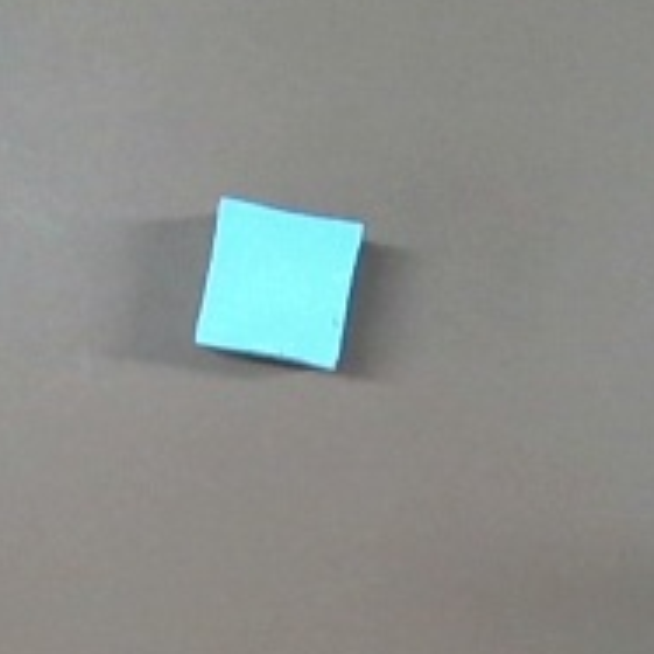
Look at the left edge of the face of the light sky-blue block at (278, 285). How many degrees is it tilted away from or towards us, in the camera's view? 2 degrees towards.
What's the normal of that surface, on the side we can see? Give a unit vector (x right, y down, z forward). (0.08, 0.01, -1.00)
